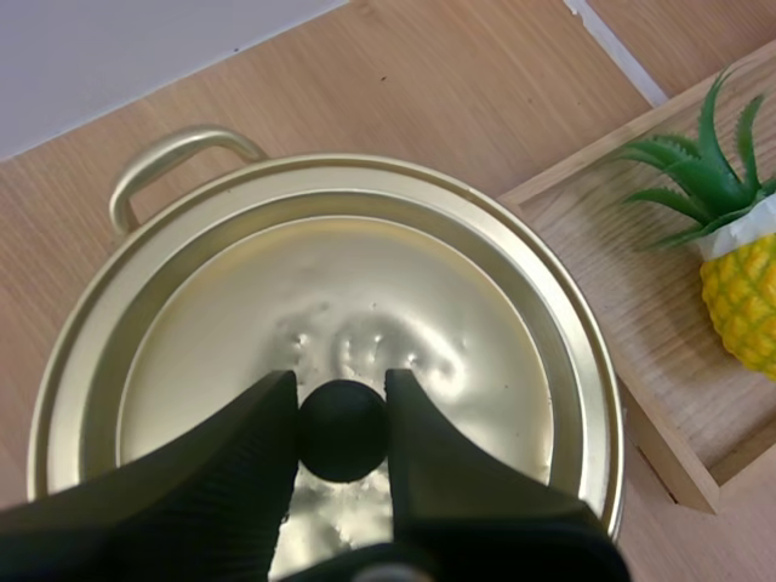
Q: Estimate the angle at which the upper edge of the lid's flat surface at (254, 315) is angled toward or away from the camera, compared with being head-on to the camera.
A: away by 7°
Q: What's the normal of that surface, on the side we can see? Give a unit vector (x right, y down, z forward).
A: x=0.02, y=-0.17, z=-0.99
